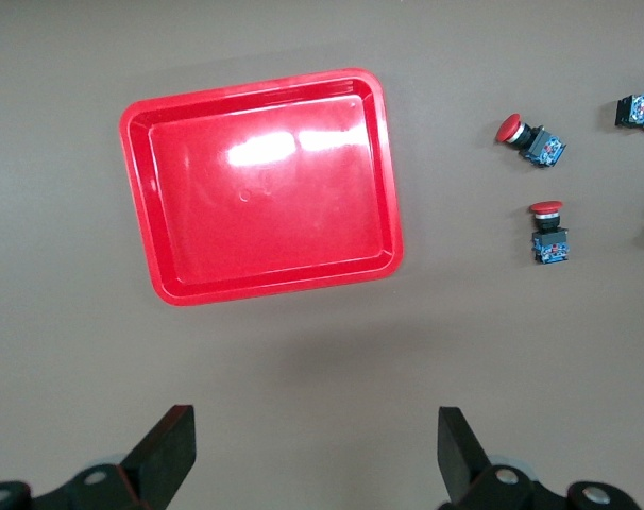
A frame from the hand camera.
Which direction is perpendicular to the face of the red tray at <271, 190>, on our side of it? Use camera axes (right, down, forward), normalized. x=-0.05, y=0.13, z=-0.99
